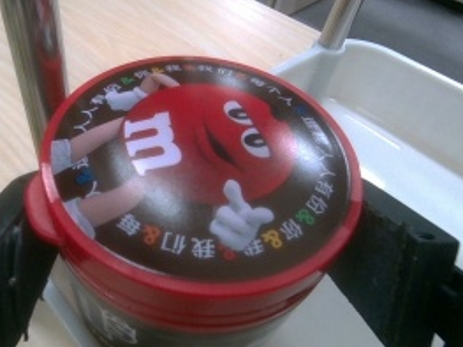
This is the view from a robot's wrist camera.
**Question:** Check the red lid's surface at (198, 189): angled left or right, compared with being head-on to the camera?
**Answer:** Right.

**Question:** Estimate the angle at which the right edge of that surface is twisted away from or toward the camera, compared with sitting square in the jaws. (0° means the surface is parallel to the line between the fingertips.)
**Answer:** 3° away.

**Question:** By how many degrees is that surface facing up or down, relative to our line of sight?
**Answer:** 34° up.

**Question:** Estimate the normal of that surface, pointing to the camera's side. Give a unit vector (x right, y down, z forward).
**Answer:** [0.22, -0.59, -0.78]

